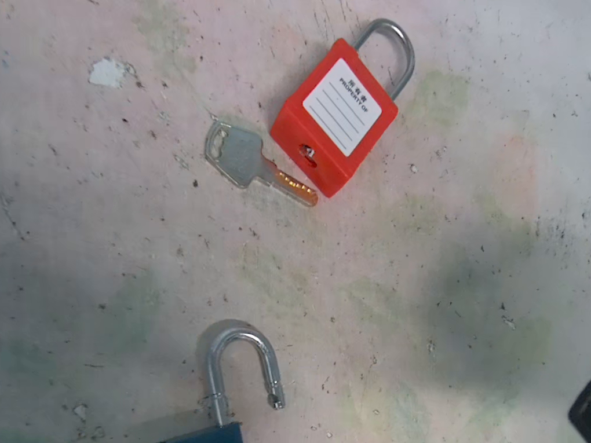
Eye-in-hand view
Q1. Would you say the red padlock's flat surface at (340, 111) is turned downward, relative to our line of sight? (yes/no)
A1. No

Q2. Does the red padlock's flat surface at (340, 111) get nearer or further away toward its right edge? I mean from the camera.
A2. Further away

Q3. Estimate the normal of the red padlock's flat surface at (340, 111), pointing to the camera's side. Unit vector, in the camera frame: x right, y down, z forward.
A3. [0.36, -0.34, -0.87]

